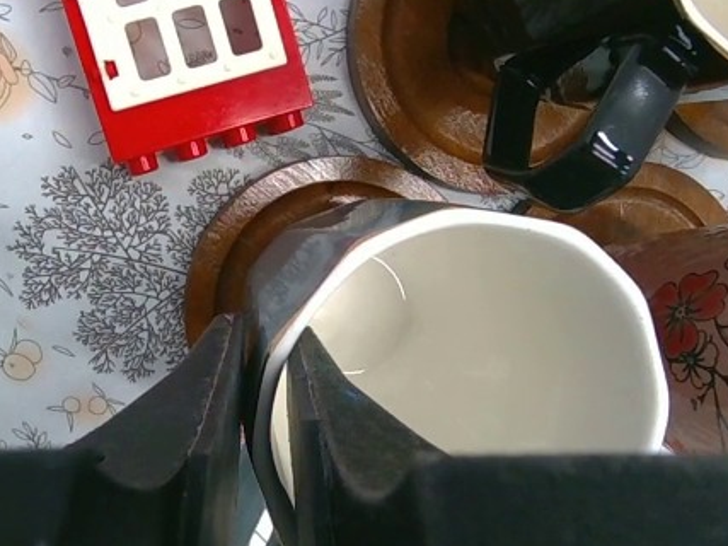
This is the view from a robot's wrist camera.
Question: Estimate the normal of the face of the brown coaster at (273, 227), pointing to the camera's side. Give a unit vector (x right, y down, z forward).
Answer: x=0.26, y=0.13, z=-0.96

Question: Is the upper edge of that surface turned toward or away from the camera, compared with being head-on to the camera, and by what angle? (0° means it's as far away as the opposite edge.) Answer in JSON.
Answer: {"direction": "toward", "degrees": 4}

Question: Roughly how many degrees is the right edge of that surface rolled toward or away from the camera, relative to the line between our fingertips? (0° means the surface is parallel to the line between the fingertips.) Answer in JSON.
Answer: {"direction": "away", "degrees": 8}

